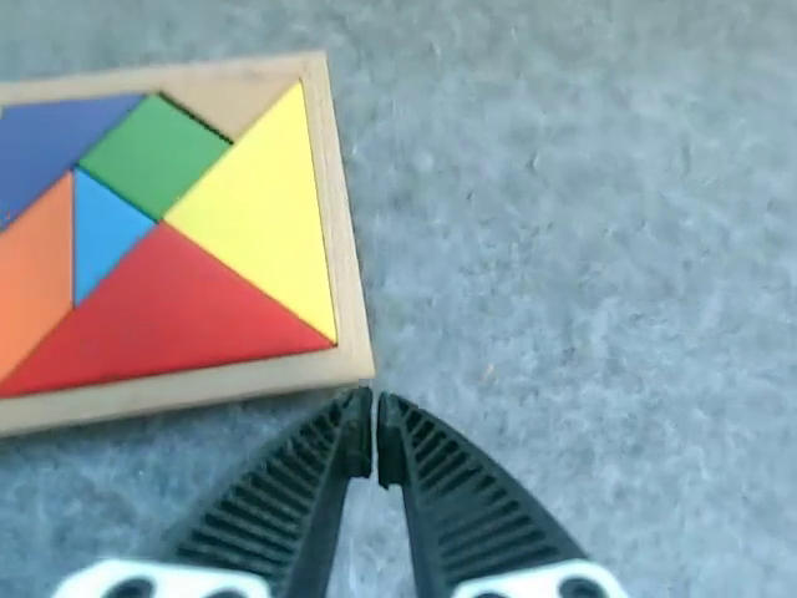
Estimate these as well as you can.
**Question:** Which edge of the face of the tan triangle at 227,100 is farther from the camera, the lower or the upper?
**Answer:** upper

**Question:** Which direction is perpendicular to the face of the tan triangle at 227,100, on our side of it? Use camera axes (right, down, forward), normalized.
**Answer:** [0.04, -0.32, -0.95]

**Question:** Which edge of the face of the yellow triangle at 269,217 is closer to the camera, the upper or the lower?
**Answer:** lower

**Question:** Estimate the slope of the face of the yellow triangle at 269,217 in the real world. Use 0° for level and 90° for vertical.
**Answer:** 2 degrees

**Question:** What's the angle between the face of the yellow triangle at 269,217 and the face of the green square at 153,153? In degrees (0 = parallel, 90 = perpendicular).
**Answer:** 2 degrees

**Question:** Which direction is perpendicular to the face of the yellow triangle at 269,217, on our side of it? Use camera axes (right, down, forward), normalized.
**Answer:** [0.08, -0.31, -0.95]

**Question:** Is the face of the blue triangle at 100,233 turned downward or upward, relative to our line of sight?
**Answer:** up

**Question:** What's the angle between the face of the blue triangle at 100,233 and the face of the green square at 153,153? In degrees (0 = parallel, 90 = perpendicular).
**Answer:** 1 degree

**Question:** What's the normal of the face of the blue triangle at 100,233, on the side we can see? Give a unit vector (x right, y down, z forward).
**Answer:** [0.04, -0.31, -0.95]

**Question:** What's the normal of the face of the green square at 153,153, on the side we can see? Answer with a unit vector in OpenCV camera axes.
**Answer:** [0.04, -0.32, -0.95]

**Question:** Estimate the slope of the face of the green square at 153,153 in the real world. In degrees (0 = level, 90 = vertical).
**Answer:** 1 degree

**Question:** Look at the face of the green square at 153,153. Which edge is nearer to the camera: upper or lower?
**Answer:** lower

